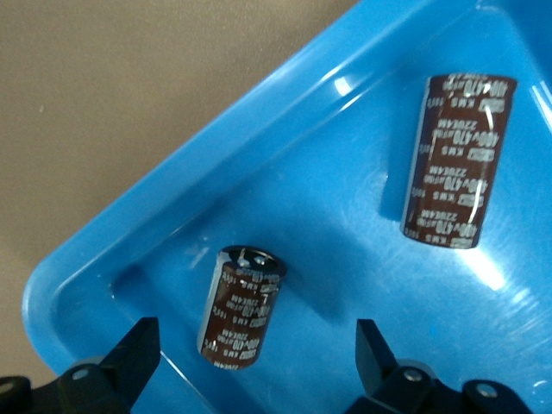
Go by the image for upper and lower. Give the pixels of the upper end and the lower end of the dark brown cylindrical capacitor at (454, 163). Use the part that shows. (475, 74) and (435, 244)
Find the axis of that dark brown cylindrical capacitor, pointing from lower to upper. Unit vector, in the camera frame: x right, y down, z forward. (0.10, -0.96, -0.25)
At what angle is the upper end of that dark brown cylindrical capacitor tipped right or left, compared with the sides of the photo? right by 13°
